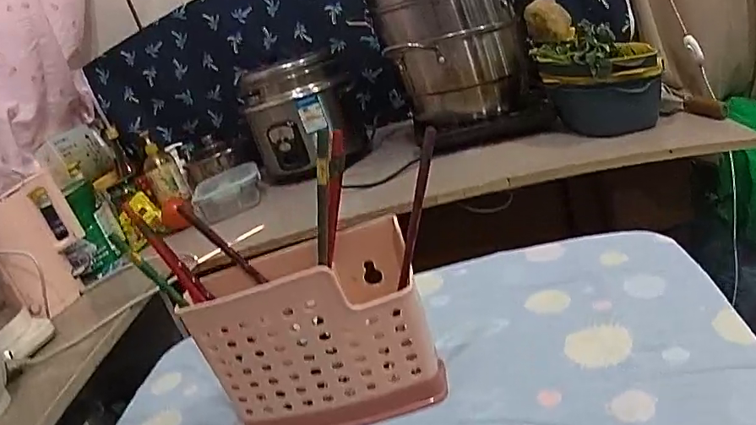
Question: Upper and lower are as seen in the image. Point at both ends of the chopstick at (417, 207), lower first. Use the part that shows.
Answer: (401, 288) and (430, 126)

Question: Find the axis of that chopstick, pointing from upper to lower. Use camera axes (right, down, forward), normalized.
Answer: x=-0.17, y=0.98, z=0.05

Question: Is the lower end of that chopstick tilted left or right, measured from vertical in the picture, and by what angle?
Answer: 10 degrees left.

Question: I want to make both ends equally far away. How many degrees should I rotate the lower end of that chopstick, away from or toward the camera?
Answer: Turn it 2 degrees toward the camera.

